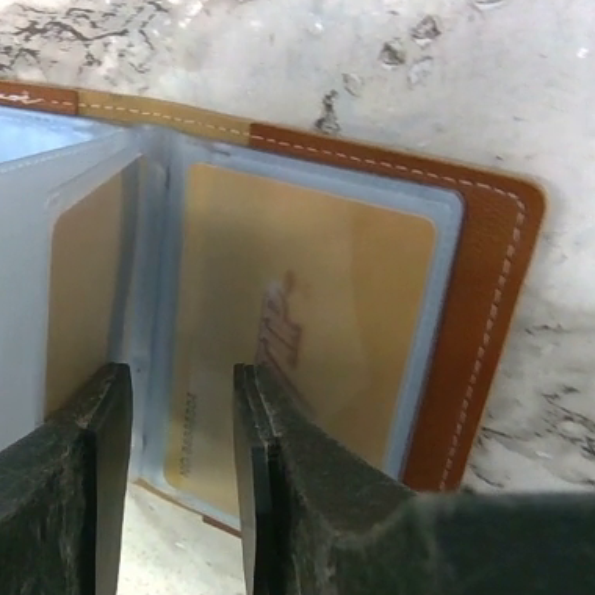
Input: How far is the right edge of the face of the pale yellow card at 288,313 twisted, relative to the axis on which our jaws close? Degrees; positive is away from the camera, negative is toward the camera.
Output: -29
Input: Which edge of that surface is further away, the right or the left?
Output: left
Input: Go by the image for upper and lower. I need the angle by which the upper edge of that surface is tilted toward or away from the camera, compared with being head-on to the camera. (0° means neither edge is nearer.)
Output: toward by 21°
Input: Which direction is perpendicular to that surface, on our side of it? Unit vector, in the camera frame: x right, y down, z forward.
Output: [-0.37, 0.31, -0.88]
